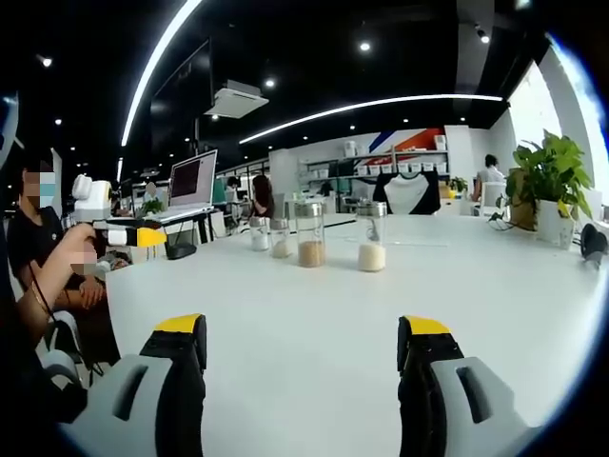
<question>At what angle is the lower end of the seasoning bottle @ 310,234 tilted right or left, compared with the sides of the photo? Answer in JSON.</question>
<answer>{"direction": "right", "degrees": 4}</answer>
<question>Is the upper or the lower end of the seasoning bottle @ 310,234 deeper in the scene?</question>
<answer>lower</answer>
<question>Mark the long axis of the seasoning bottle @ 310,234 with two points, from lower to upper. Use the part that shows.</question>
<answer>312,266 and 308,202</answer>
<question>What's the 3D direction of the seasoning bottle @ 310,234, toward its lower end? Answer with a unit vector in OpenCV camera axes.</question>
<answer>(0.07, 0.99, 0.15)</answer>
